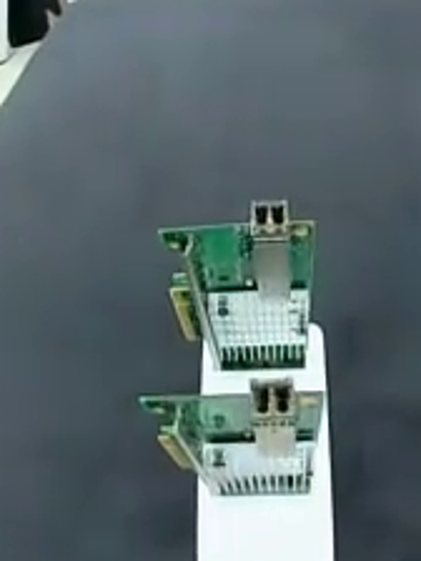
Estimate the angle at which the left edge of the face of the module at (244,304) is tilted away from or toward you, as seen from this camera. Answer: 1 deg away
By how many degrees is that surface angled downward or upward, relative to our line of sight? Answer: 56 deg down
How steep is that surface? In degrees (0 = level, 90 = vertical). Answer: 88 deg
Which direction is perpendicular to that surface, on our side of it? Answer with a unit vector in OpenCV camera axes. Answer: [-0.05, 0.81, -0.59]
